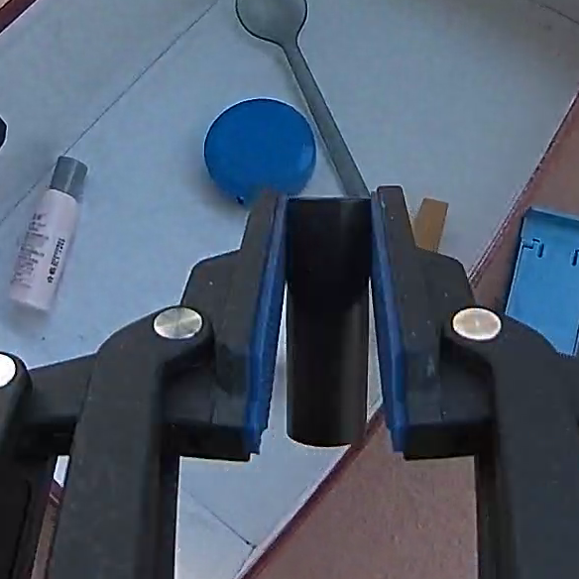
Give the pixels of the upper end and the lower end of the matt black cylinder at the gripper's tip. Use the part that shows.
324,198 and 332,446

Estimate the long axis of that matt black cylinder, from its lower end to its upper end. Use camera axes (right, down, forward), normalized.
(-0.03, -0.98, -0.20)

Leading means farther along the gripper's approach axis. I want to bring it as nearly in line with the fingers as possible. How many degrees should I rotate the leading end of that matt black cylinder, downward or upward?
Turn it down by 64 degrees.

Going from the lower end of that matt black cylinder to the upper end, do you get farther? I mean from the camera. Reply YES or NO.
NO

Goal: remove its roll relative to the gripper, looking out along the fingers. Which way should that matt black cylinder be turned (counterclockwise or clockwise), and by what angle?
Turn it CW by 2 degrees.

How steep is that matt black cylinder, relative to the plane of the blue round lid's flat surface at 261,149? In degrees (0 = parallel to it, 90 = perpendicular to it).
22 degrees.

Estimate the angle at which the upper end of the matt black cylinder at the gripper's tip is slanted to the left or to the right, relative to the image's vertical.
Left by 2 degrees.

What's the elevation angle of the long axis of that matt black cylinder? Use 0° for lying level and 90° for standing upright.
24 degrees.

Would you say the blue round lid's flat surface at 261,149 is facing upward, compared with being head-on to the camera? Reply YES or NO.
YES

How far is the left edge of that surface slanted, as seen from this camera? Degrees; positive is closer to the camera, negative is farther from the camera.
-6

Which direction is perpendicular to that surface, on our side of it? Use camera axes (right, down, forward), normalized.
(-0.06, -0.18, -0.98)

